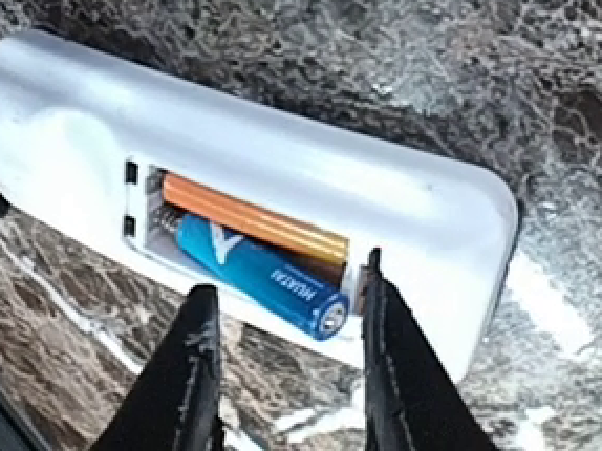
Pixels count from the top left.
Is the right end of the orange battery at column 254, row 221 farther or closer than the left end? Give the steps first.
Ends: right column 349, row 253; left column 161, row 185
Axis, left to right (right, down, forward): [0.88, 0.31, -0.37]
Result: Closer

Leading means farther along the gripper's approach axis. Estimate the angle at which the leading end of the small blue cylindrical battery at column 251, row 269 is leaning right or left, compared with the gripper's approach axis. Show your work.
Ends: left column 160, row 213; right column 344, row 322
Axis, right to left (right, down, forward): [-0.78, -0.42, 0.46]
Fingers: [-0.01, -0.74, 0.68]
Result: Left by 51 degrees

